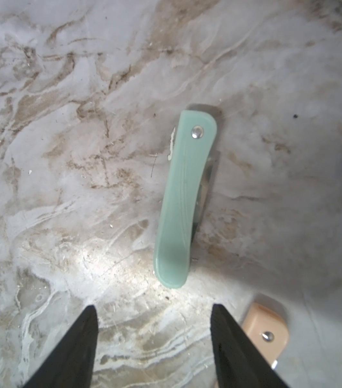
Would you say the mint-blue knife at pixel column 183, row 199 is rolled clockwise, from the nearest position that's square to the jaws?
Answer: yep
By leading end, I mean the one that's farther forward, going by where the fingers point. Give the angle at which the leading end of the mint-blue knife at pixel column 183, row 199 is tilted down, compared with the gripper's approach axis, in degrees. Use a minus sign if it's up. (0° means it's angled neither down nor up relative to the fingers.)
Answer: -71
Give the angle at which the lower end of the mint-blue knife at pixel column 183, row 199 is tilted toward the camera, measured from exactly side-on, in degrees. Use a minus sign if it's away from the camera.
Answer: -8
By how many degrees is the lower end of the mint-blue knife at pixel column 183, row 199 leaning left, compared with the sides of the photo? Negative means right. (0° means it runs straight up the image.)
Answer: 12
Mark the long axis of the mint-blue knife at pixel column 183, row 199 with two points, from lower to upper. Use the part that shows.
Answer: column 164, row 286 and column 201, row 111
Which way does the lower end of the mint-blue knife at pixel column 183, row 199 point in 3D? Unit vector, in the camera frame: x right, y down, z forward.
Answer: [-0.21, 0.97, 0.11]
